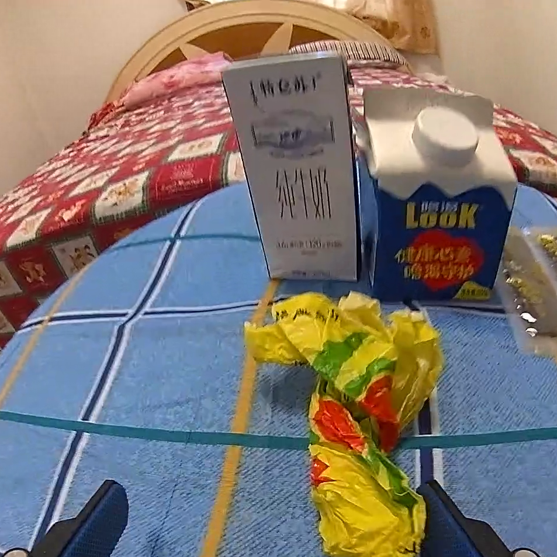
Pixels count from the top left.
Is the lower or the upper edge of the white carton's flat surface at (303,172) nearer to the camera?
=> upper
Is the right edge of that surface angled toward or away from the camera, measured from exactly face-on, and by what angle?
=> toward by 7 degrees
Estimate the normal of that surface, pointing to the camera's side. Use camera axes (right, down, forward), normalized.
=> x=-0.17, y=0.60, z=-0.78
